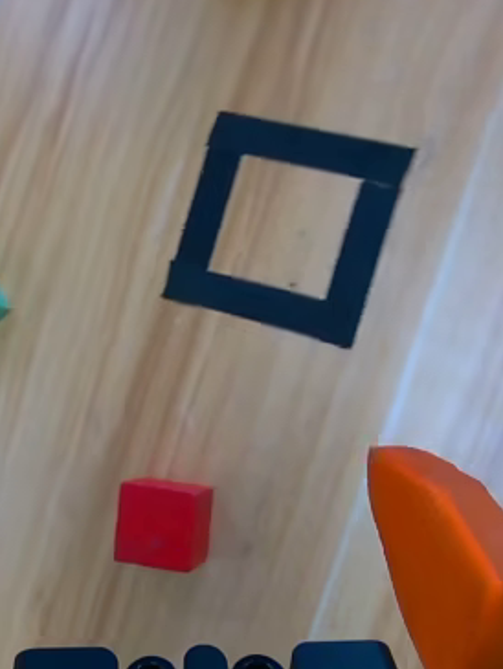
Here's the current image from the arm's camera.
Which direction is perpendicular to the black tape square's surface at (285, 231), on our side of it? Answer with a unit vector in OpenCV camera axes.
[-0.16, -0.12, -0.98]
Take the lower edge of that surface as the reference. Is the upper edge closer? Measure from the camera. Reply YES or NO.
NO
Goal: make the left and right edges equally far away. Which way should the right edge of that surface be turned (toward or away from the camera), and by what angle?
turn it away from the camera by 7 degrees
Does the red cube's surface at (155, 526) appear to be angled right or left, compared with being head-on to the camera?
left
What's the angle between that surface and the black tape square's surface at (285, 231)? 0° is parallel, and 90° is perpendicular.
1 degree
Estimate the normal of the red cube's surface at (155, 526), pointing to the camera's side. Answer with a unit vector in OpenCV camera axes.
[-0.15, -0.13, -0.98]
